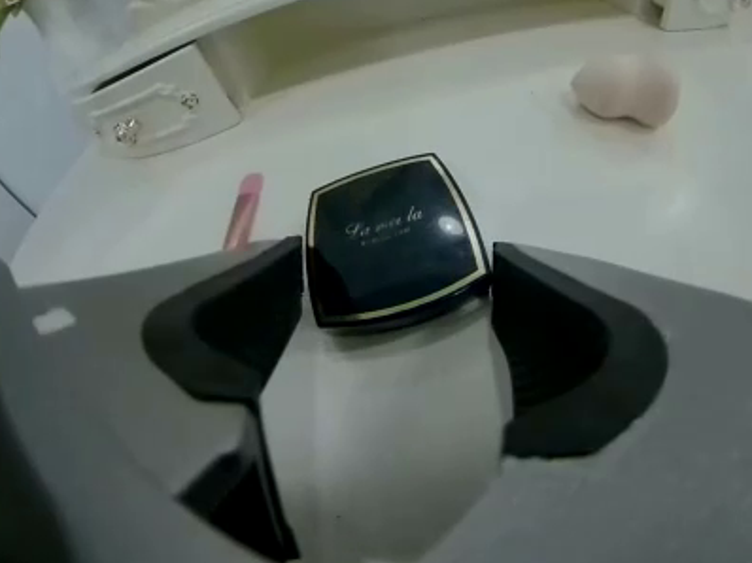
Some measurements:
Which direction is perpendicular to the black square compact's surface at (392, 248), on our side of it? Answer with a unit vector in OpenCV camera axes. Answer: [-0.25, -0.29, -0.93]
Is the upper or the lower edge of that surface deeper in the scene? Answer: Upper
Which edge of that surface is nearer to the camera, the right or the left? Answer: Right
